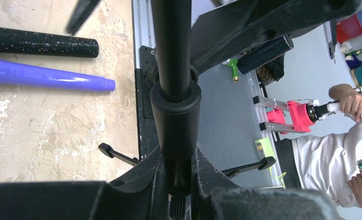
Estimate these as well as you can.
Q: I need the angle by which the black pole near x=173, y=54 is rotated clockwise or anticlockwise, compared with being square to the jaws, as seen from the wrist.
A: 0 degrees
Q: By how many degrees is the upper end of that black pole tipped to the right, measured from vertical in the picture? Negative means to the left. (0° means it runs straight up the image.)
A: -3
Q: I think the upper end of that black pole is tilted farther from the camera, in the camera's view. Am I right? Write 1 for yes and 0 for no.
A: 0
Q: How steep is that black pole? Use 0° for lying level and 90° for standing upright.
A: 49 degrees
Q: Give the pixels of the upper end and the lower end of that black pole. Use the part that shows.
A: x=170, y=0 and x=175, y=102
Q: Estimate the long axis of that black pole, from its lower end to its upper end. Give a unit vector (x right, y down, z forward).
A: (-0.02, -0.68, -0.74)
